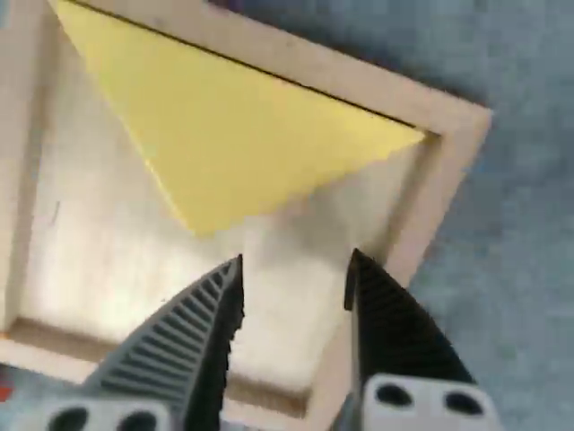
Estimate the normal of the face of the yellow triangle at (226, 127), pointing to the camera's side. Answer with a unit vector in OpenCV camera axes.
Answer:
[-0.02, 0.35, -0.93]
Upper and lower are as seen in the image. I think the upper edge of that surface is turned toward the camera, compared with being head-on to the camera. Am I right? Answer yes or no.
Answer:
yes
